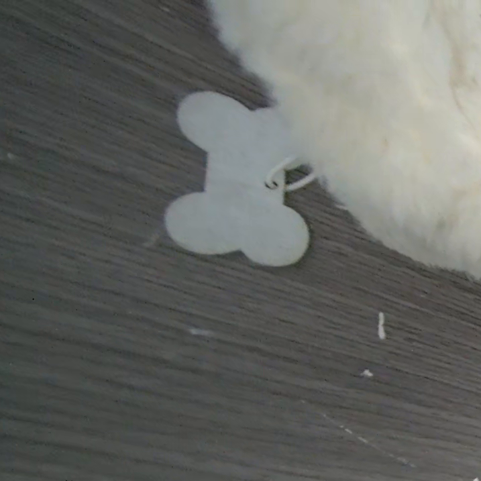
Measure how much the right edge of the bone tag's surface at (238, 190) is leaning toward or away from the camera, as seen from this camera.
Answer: 6 deg toward
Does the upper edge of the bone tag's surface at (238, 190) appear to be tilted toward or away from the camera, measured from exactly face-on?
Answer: away
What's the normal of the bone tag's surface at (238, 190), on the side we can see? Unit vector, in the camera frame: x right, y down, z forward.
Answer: x=-0.11, y=-0.41, z=-0.90
